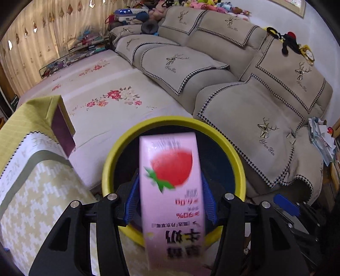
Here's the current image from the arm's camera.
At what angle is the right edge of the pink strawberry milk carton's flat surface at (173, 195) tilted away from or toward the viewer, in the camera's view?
0 deg
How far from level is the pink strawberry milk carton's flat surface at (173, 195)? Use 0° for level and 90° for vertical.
12 deg
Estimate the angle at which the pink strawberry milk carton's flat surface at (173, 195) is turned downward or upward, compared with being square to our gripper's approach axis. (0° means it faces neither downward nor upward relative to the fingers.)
38 deg upward
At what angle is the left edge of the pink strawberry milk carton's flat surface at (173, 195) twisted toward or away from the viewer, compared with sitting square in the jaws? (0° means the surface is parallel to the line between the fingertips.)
2 deg away from the viewer
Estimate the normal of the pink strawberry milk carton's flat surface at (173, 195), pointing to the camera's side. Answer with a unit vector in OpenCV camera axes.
x=-0.02, y=-0.40, z=-0.91
